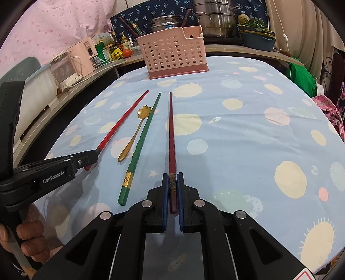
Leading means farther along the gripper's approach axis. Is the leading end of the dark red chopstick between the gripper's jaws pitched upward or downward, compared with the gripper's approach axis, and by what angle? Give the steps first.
Ends: upper (x=170, y=92); lower (x=174, y=214)
Axis, lower to upper (right, down, forward): (-0.02, -0.65, 0.76)
Fingers: (0.00, -0.22, 0.98)
Result: Up by 28 degrees

